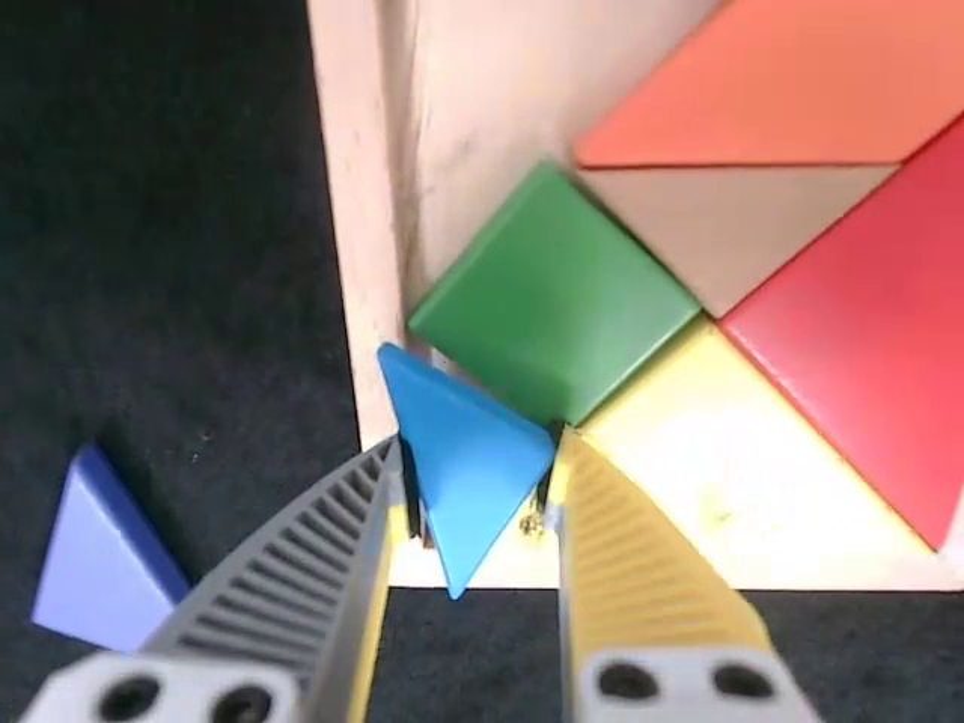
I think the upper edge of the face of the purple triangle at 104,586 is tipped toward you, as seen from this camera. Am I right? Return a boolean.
true
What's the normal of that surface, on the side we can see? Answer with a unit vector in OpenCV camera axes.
[-0.02, 0.43, -0.90]
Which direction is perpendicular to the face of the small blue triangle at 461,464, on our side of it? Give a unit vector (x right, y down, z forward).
[-0.07, 0.38, -0.92]
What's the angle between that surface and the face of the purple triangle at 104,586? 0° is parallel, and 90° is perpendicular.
4 degrees
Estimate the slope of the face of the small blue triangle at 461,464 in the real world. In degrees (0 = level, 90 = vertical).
3 degrees
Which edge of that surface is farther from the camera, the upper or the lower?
the lower edge
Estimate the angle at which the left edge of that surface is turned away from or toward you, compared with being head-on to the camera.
6 degrees away from me
